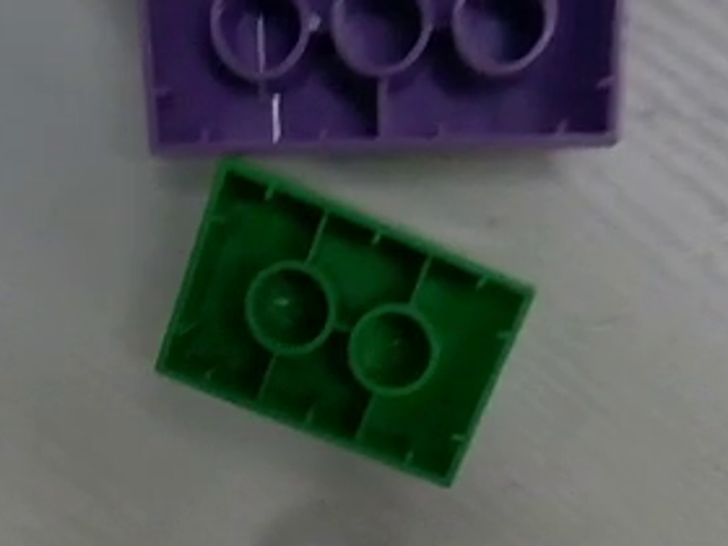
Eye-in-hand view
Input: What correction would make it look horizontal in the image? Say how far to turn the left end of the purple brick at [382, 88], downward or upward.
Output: 0°
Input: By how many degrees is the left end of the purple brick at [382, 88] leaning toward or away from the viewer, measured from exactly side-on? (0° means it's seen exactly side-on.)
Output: 2° away from the viewer
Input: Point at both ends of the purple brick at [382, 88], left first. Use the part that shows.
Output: [145, 91] and [620, 87]
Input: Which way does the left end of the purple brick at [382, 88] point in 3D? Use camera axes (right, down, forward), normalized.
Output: x=-1.00, y=0.00, z=0.06
